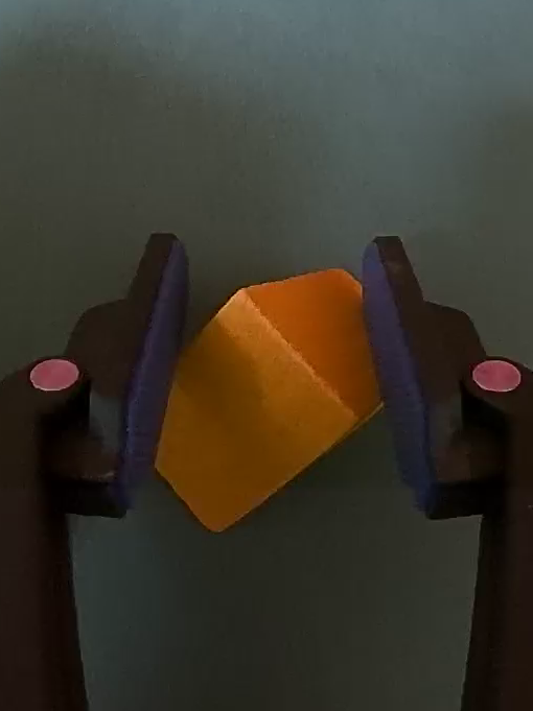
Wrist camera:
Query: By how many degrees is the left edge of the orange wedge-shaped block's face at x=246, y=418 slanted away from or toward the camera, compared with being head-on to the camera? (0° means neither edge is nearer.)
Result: away by 33°
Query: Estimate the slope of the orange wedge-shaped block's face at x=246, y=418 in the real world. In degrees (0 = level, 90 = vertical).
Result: 46°
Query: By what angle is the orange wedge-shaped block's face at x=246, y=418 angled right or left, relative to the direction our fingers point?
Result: left by 31°
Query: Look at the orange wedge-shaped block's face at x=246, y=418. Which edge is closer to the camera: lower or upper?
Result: upper
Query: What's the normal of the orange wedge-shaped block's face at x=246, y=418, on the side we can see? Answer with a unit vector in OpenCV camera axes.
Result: (-0.49, 0.25, -0.84)
